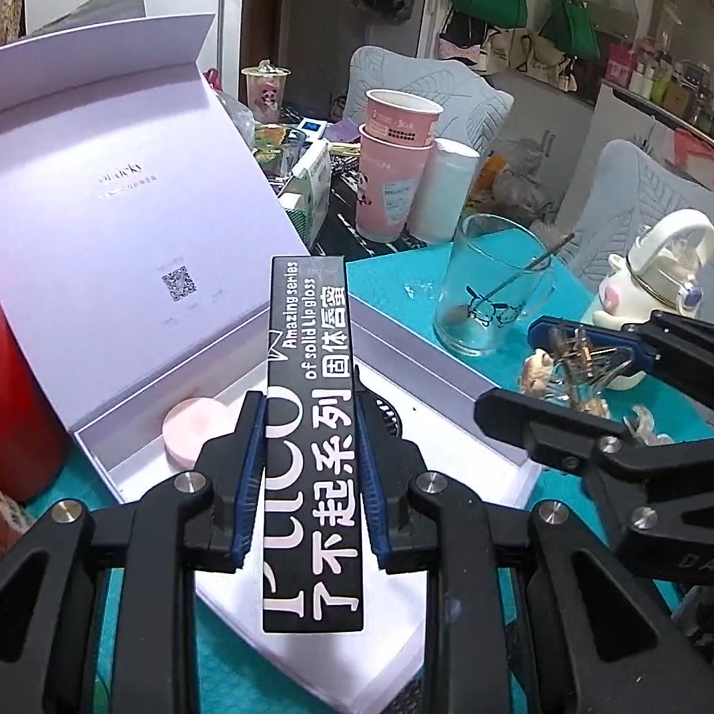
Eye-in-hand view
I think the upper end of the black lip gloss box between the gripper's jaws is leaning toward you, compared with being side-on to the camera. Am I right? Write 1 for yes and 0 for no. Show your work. Ends: upper column 308, row 256; lower column 310, row 633
Axis, lower to upper (right, down, forward): [-0.07, -0.88, 0.47]
Result: 0
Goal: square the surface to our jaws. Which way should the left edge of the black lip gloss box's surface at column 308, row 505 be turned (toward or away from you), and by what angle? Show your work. Normal (right, down, forward): [0.09, -0.49, -0.87]
Line between the fingertips: [0.99, 0.00, 0.14]
Result: Turn it toward me by 2 degrees
